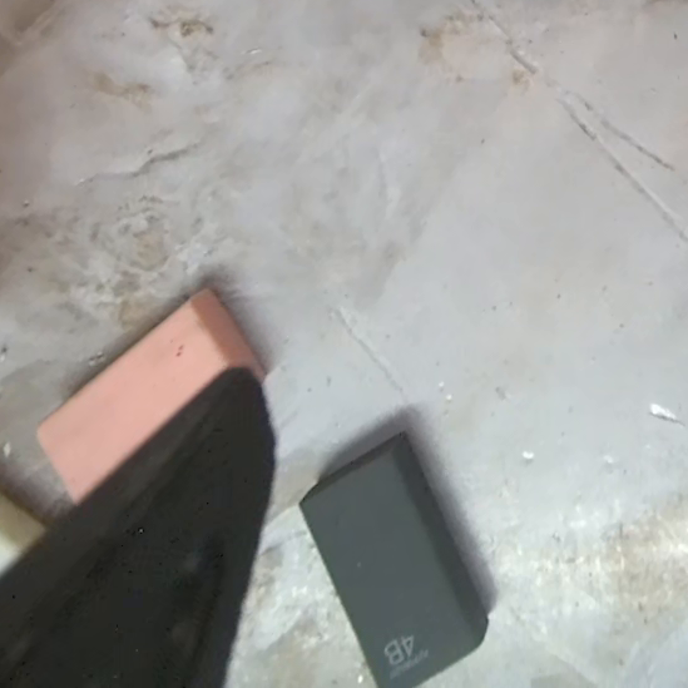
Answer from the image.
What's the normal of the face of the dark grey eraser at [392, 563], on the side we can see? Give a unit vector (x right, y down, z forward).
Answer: x=-0.36, y=0.28, z=-0.89
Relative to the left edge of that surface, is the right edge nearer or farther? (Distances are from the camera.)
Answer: Nearer
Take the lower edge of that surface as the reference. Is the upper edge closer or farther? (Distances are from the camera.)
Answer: Closer
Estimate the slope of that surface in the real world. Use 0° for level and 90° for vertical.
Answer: 1°
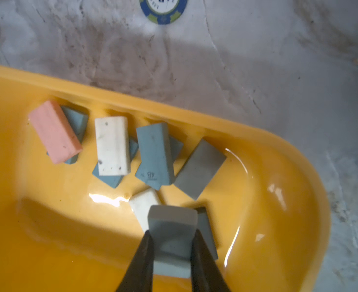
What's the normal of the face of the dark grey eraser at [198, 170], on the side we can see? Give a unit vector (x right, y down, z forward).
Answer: x=-0.07, y=0.14, z=-0.99
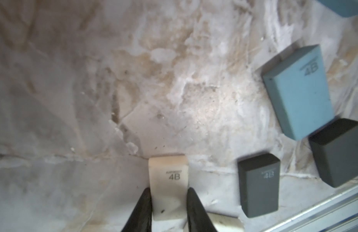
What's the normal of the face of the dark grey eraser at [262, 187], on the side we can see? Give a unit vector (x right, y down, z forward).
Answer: x=0.13, y=0.29, z=-0.95
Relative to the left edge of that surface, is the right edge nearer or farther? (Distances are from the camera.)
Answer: Farther
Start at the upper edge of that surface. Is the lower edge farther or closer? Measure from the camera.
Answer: Farther
